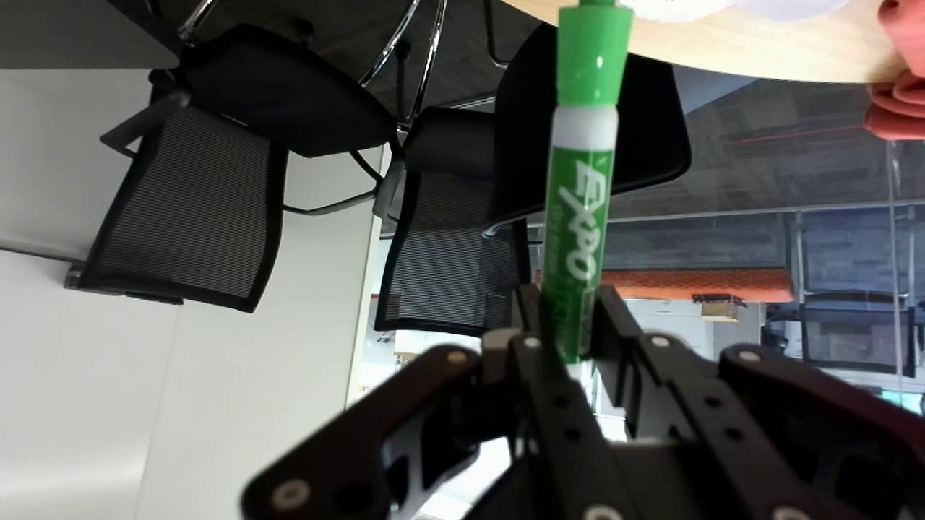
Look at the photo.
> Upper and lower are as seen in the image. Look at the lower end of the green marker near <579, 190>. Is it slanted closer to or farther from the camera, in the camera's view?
Farther from the camera.
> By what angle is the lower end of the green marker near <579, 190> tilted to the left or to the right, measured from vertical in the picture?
To the left by 5 degrees.
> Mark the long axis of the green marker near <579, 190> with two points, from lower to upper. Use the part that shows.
<564, 363> and <595, 0>
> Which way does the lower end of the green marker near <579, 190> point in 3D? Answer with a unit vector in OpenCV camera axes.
(0.00, 0.93, 0.37)
